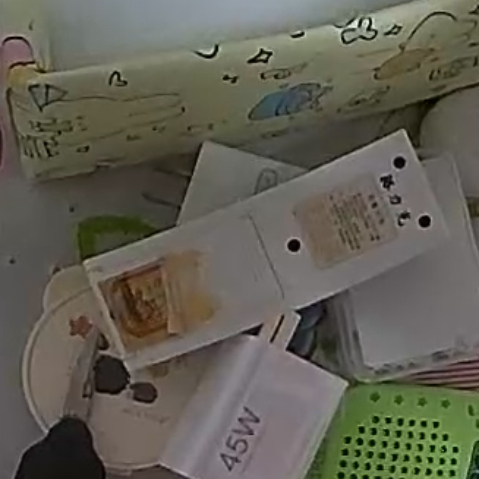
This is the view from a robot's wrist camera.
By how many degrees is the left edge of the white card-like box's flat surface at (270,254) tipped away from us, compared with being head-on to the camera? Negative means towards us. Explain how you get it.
Normal (right, down, forward): (-0.03, 0.04, -1.00)
Result: 0
